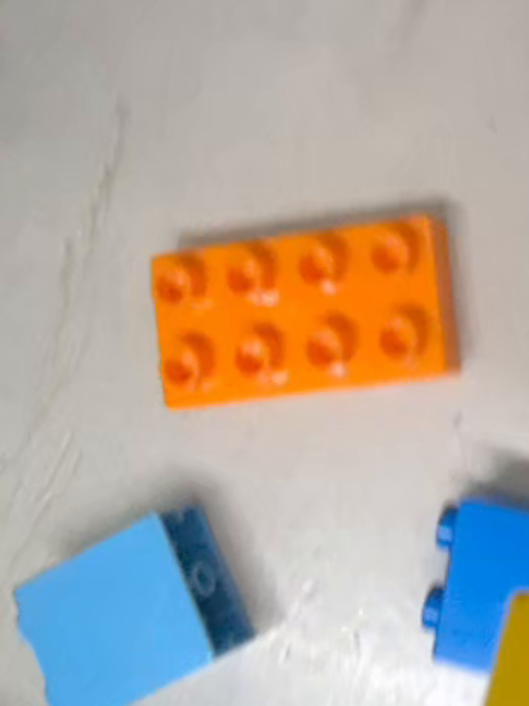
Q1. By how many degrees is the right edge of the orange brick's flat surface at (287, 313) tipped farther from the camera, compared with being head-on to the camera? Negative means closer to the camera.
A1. -27

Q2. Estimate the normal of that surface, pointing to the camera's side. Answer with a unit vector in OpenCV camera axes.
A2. x=-0.47, y=-0.03, z=-0.88

